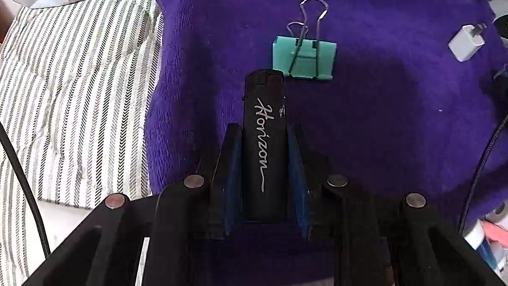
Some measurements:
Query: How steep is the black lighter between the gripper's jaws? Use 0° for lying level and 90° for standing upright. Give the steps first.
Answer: Ends: lower (262, 222); upper (268, 70)
Axis, upper to lower (right, down, forward): [-0.05, 0.97, -0.24]
Up: [0.08, -0.29, -0.96]
Result: 3°
